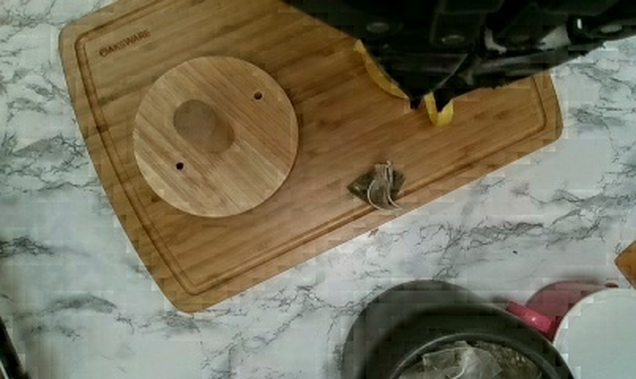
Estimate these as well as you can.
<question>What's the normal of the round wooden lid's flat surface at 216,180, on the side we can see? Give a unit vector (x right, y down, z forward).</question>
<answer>x=-0.03, y=-0.07, z=-1.00</answer>
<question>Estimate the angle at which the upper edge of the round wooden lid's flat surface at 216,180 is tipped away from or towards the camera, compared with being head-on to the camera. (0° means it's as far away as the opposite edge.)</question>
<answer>5° away from the camera</answer>
